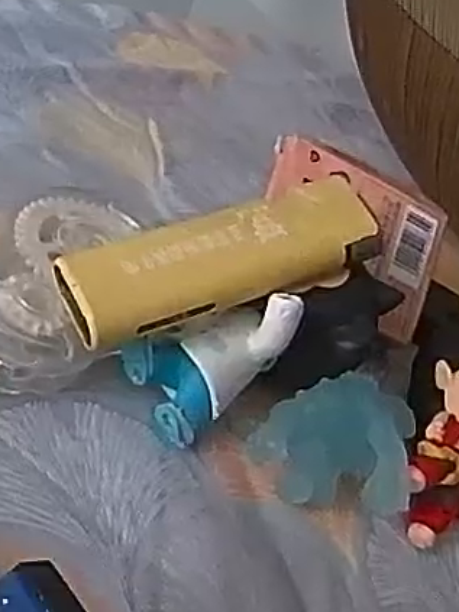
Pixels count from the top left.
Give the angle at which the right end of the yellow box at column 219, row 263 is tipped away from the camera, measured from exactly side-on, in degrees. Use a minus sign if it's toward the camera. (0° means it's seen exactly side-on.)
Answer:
26
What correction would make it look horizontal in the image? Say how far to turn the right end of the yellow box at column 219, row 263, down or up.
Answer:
turn it 17 degrees down
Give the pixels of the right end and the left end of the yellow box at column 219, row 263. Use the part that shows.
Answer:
column 375, row 213 and column 61, row 311
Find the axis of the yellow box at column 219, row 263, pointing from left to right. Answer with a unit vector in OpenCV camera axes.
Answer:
x=0.87, y=-0.27, z=0.42
